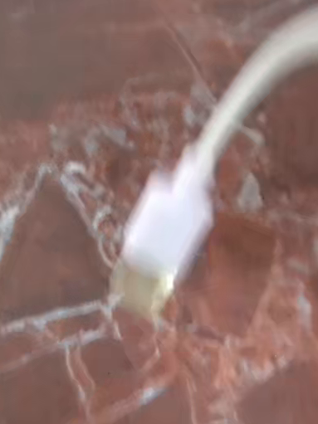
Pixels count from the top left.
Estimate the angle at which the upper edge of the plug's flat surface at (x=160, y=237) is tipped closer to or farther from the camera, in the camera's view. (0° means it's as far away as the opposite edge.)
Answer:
2 degrees closer to the camera
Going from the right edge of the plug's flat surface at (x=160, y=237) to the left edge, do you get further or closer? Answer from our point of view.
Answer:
further
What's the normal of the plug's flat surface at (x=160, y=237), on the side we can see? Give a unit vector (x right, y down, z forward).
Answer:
(-0.22, 0.00, -0.98)
